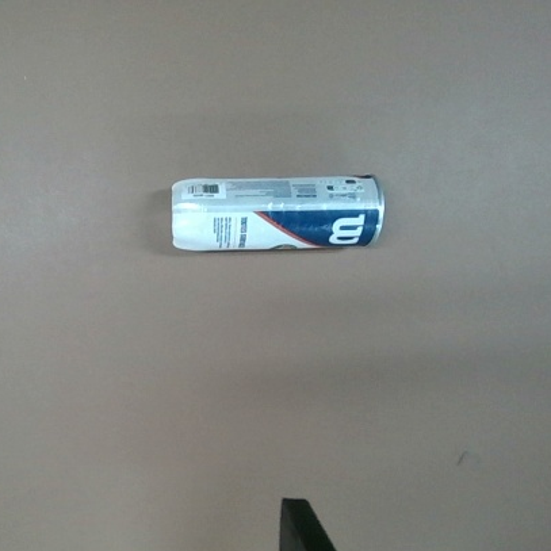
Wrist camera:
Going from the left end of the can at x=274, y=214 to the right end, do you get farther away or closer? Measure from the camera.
farther away
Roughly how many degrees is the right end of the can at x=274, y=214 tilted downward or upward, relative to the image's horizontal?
2 degrees up
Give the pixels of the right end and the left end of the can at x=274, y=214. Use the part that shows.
x=384, y=210 and x=172, y=217
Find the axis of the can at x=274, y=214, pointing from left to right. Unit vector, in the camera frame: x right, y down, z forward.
[0.99, -0.02, 0.16]
